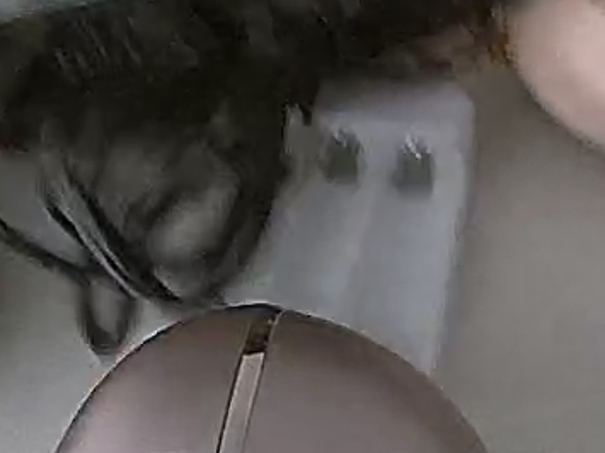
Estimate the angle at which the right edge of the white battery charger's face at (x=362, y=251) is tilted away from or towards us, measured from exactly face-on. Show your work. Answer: Normal (right, down, forward): (0.02, -0.65, -0.76)
Result: 5° away.
